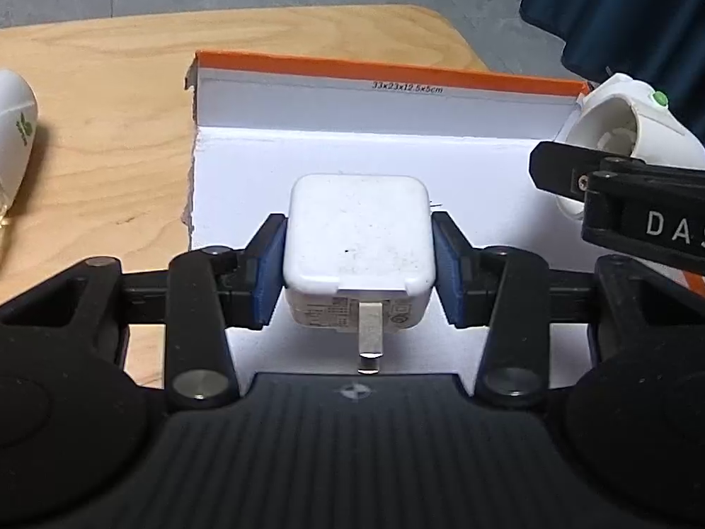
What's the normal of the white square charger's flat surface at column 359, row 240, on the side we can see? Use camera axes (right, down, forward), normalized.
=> x=-0.06, y=-0.57, z=-0.82
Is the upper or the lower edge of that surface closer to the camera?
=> the lower edge
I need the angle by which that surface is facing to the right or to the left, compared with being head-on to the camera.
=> to the left by 4°
